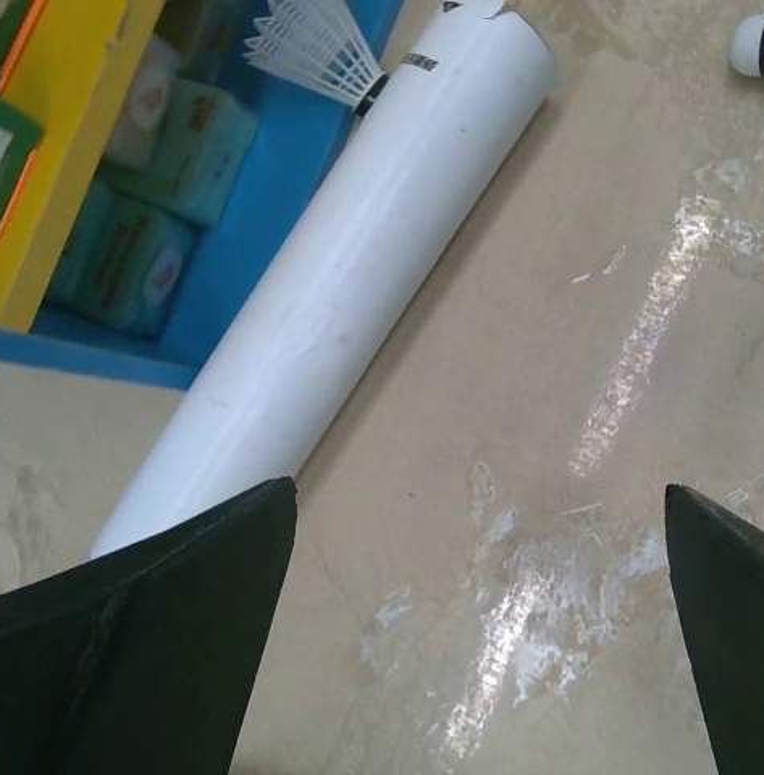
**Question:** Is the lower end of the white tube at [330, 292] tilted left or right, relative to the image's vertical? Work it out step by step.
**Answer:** Ends: lower [135, 577]; upper [522, 18]
Result: Left.

